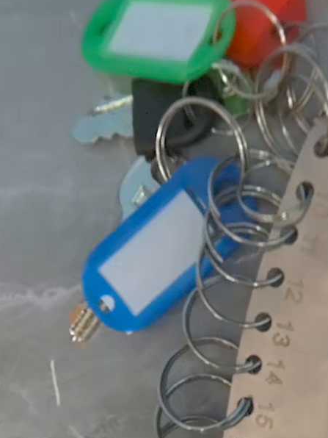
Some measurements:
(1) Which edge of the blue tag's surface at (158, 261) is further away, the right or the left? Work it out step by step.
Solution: Normal (right, down, forward): x=-0.21, y=-0.17, z=-0.96
Result: The left edge.
